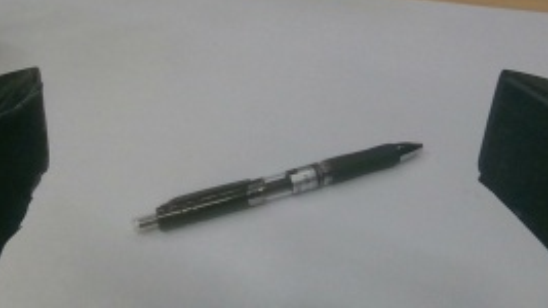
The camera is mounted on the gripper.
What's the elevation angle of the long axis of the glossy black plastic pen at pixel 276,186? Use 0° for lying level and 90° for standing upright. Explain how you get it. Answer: Ends: right 422,145; left 135,224
Axis, left to right (right, down, forward): [0.94, -0.25, 0.25]
Up: [0.01, -0.70, -0.71]
Result: 0°
